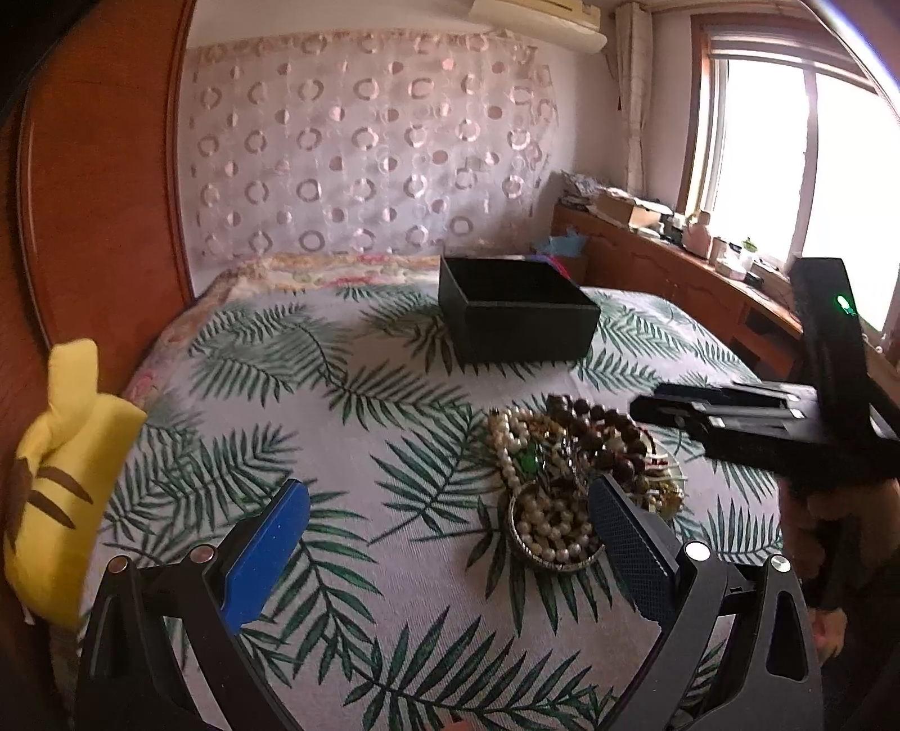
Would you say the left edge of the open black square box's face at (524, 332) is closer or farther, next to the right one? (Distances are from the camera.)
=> closer
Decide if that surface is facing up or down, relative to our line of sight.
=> down
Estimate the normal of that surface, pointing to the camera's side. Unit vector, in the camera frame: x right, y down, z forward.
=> [0.18, 0.58, -0.79]
